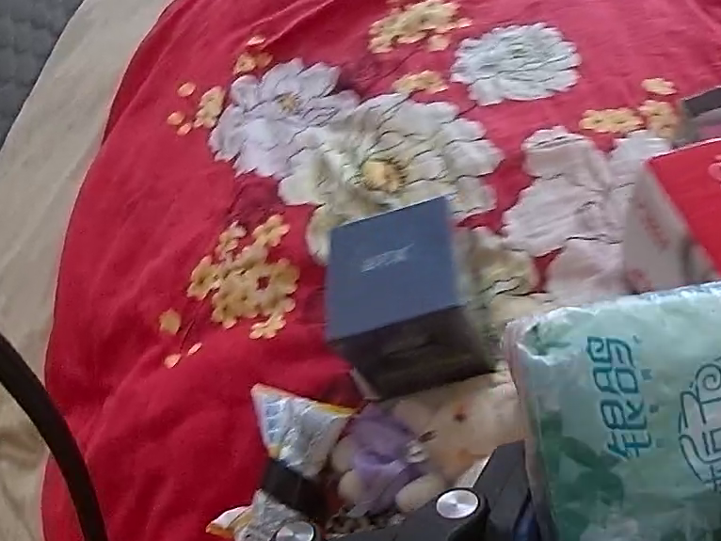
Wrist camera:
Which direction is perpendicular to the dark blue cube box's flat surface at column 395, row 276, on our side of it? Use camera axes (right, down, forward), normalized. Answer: (-0.40, -0.54, -0.74)
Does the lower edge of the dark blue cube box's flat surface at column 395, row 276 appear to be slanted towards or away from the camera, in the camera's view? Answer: towards
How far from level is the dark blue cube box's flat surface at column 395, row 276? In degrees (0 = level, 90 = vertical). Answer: 5°
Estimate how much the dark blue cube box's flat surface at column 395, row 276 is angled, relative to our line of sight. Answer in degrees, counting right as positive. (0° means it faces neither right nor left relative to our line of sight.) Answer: -25
